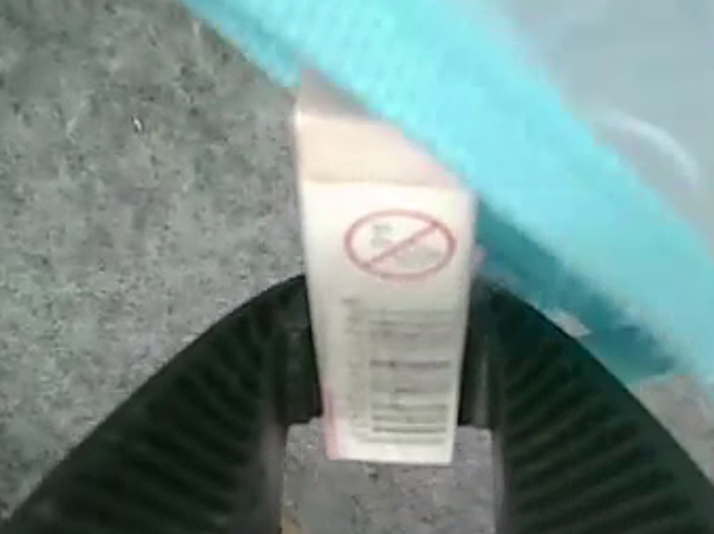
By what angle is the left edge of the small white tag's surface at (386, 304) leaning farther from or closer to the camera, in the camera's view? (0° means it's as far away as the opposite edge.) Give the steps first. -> Normal (right, down, forward): x=-0.10, y=0.75, z=-0.65
Result: Farther by 7°.
